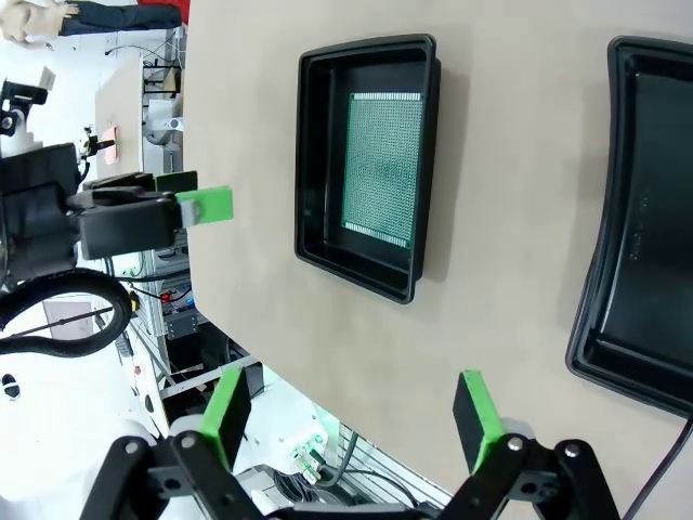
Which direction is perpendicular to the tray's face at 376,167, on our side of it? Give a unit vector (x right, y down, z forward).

[-0.72, 0.19, -0.67]

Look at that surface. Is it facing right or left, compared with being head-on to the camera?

left

